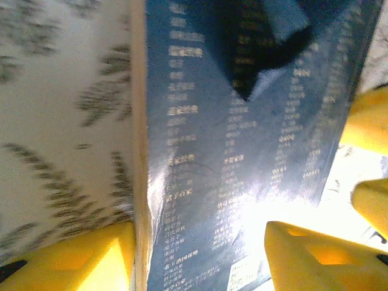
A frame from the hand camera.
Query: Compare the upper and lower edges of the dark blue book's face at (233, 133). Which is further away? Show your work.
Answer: Normal (right, down, forward): (0.51, 0.30, -0.81)
Result: Lower.
